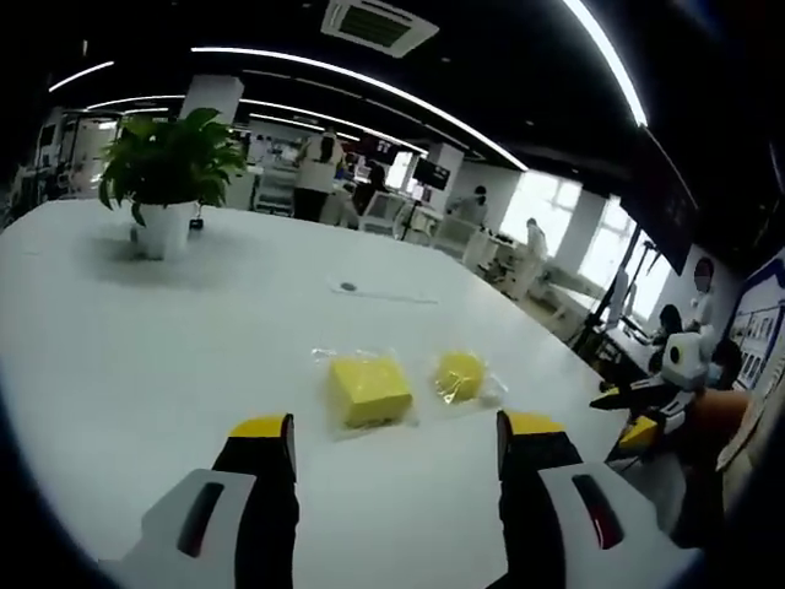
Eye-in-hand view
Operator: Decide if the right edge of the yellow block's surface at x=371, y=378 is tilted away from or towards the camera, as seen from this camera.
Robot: away
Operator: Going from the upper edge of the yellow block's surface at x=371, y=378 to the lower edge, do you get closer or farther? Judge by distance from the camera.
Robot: closer
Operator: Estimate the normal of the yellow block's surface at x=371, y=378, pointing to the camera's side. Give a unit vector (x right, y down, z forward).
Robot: [0.29, -0.88, -0.38]
